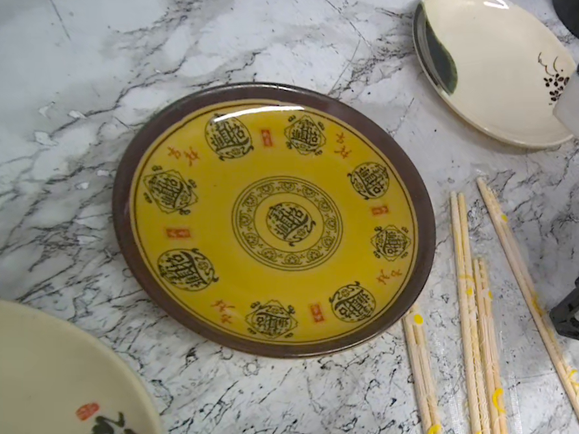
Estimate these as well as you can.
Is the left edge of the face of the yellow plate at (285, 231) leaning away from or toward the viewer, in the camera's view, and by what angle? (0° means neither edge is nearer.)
6 degrees toward
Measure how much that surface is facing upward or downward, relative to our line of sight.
30 degrees up
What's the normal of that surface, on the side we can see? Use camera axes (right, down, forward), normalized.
x=0.09, y=-0.52, z=-0.85
